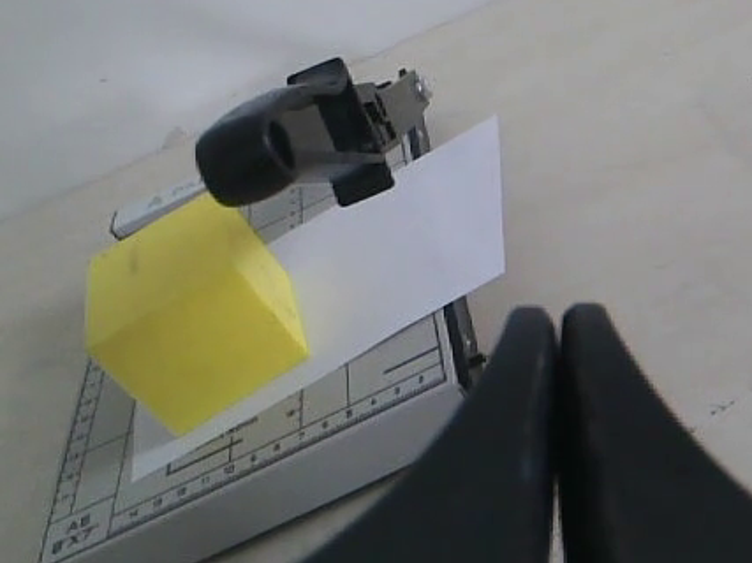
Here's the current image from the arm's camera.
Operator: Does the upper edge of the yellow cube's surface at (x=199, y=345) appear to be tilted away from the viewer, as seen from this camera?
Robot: no
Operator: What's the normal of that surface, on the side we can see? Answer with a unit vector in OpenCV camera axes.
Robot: (0.24, 0.56, -0.79)
